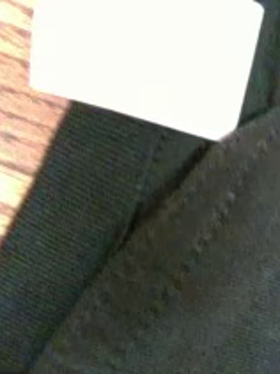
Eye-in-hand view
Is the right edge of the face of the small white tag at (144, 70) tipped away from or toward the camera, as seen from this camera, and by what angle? 7 degrees toward the camera
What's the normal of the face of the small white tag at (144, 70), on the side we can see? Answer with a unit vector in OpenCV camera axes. x=-0.14, y=0.14, z=-0.98
